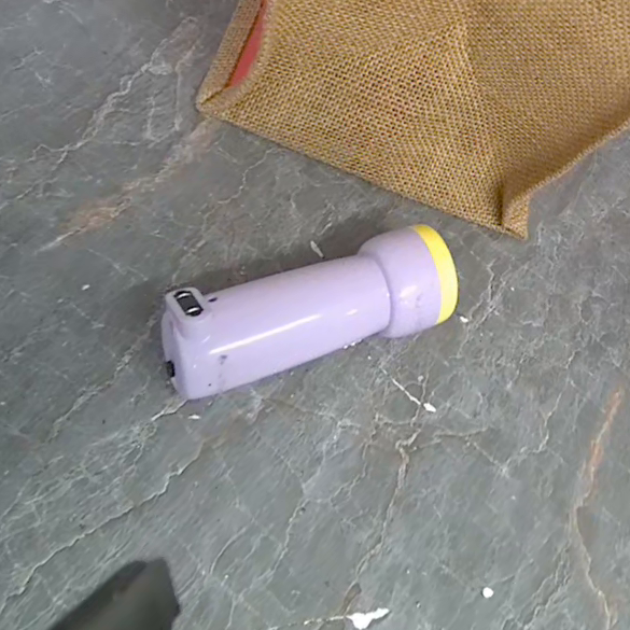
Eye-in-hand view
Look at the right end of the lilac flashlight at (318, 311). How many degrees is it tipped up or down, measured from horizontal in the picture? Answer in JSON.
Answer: {"direction": "up", "degrees": 18}
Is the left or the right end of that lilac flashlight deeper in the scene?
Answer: Right.
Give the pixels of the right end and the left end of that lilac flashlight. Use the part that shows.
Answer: (454, 267) and (165, 359)
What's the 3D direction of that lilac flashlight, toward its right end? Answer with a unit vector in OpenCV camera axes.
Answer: (0.91, -0.26, 0.32)
